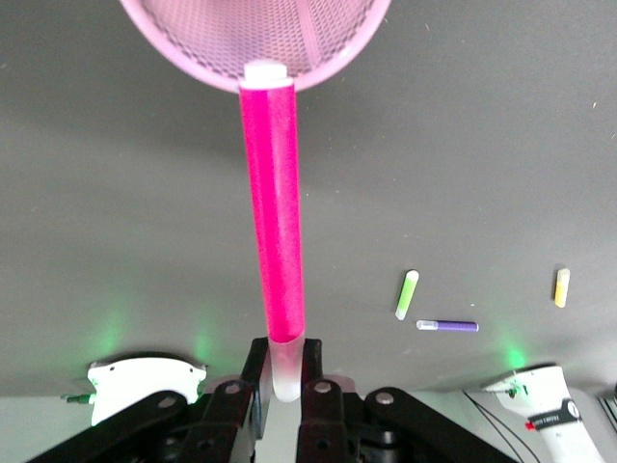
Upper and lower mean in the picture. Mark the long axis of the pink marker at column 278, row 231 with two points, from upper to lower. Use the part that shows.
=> column 263, row 60 and column 293, row 400
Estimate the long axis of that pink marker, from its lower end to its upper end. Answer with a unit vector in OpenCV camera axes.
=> x=-0.03, y=-0.83, z=-0.56
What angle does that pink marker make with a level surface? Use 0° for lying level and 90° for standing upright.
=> 19°.
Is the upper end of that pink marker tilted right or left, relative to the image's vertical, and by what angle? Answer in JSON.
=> {"direction": "left", "degrees": 5}
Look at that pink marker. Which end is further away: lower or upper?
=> Lower.
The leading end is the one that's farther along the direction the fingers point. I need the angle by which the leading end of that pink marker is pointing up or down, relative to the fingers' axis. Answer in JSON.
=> {"direction": "down", "degrees": 60}
